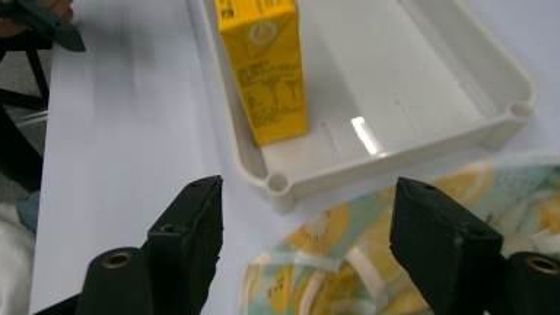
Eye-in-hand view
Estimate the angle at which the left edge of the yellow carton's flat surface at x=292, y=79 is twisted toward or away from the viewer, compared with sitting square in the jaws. 12° toward the viewer.
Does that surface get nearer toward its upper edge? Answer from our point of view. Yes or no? Yes.
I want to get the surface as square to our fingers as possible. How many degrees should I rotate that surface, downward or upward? Turn it 41° upward.
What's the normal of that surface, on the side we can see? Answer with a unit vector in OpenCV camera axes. x=0.21, y=0.81, z=-0.55
